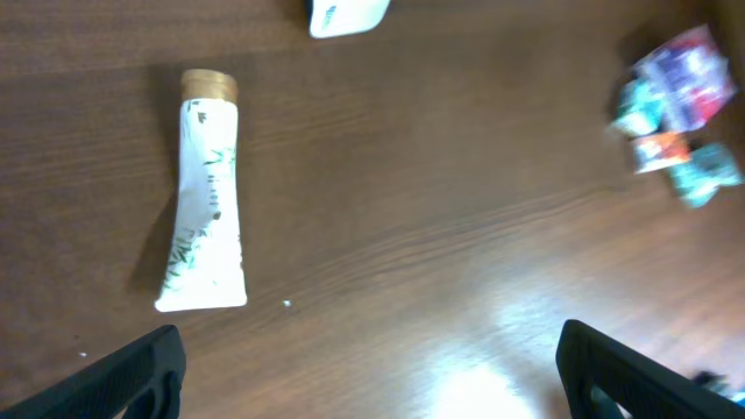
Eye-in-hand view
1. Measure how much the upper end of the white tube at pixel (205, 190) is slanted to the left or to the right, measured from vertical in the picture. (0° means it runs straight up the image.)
0 degrees
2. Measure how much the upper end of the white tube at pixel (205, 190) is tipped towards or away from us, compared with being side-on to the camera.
4 degrees away from us
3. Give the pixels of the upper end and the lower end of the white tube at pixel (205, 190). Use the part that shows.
(205, 70) and (206, 308)
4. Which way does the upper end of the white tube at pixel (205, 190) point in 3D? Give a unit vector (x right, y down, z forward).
[-0.01, -1.00, 0.02]
